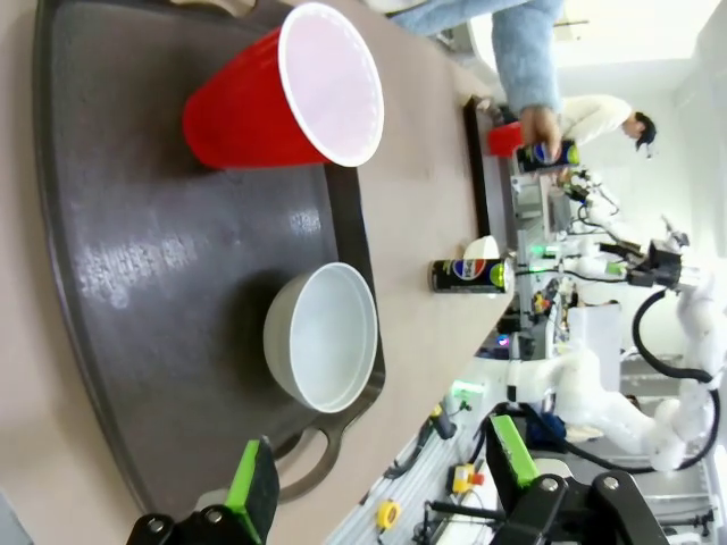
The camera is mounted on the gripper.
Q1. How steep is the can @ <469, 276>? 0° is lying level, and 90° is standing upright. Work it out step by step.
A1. Ends: right <509, 276>; left <429, 277>
Axis, left to right (right, down, forward): (0.84, -0.02, -0.55)
Up: (0.85, -0.02, -0.52)
Result: 88°.

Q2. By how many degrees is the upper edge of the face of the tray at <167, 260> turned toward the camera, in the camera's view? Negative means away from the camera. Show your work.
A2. Normal (right, down, forward): (0.85, -0.02, -0.52)
Result: -3

